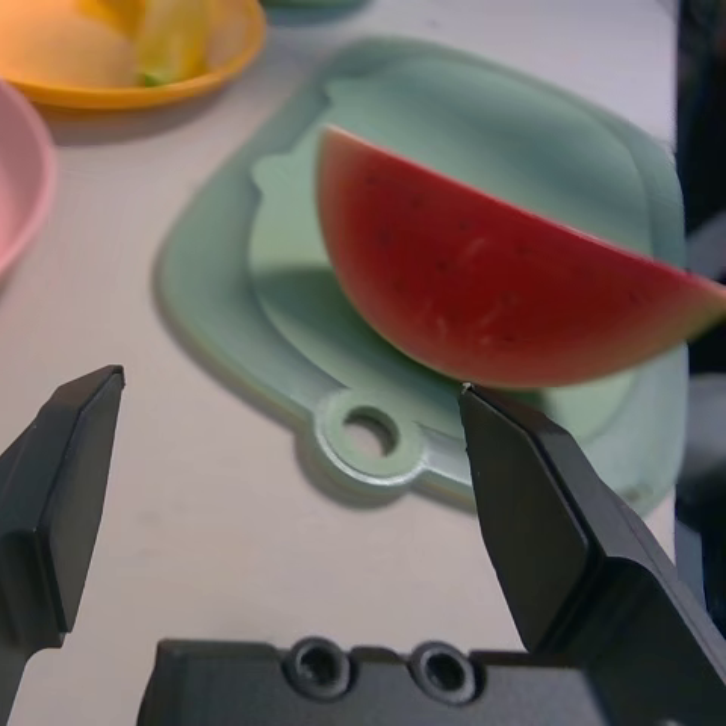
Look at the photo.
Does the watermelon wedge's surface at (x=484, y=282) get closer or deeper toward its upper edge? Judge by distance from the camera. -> closer
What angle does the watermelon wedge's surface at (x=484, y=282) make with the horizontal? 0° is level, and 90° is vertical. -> 69 degrees
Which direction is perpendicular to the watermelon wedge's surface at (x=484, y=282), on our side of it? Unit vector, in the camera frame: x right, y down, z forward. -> x=-0.25, y=0.37, z=-0.89
